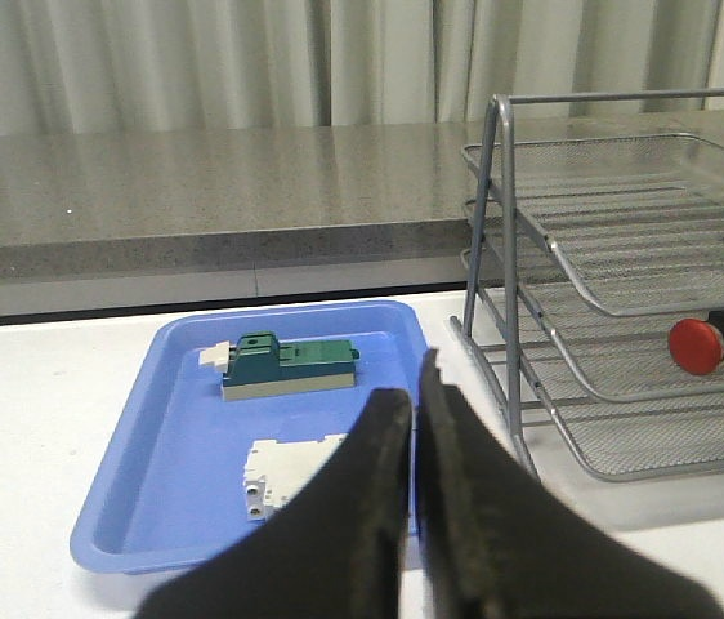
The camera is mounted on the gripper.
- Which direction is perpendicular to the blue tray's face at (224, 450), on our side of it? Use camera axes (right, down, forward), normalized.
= (-0.04, -0.89, -0.46)
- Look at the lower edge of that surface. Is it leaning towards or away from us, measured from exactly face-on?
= Towards us.
